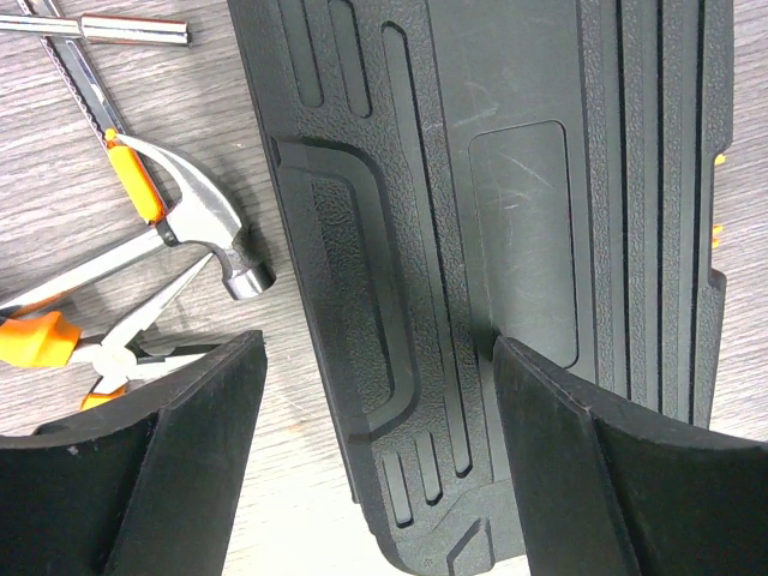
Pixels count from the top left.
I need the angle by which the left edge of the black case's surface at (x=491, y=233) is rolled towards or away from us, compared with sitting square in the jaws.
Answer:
7° towards
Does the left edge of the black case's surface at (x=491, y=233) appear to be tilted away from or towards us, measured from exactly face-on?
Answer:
Towards
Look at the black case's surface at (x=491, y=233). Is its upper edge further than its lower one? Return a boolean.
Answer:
False
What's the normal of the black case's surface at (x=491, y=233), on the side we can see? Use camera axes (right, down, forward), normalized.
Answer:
x=0.13, y=0.28, z=-0.95
